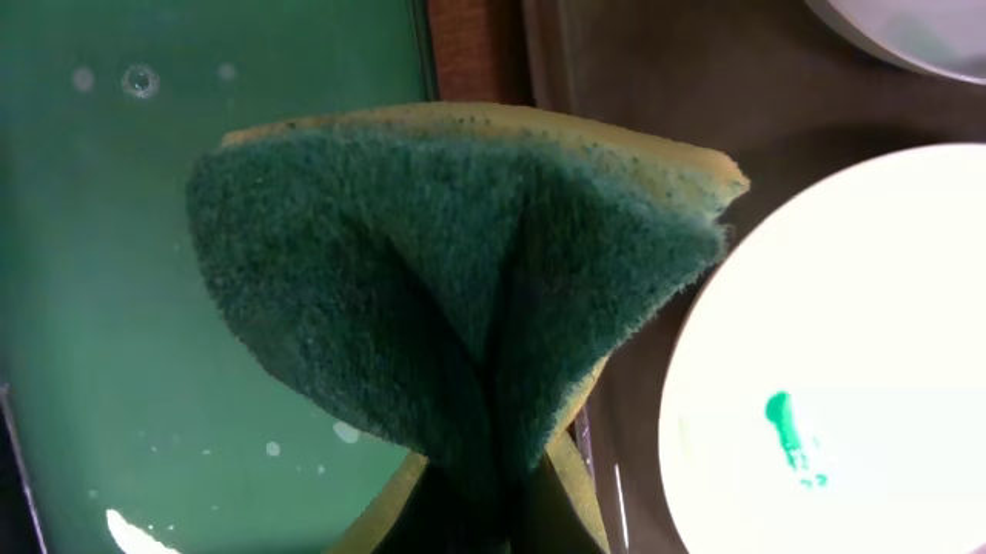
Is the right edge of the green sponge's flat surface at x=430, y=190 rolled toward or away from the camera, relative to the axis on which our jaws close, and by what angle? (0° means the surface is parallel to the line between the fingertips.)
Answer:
toward the camera by 2°
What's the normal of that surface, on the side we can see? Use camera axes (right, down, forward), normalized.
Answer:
(-0.03, 0.23, -0.97)
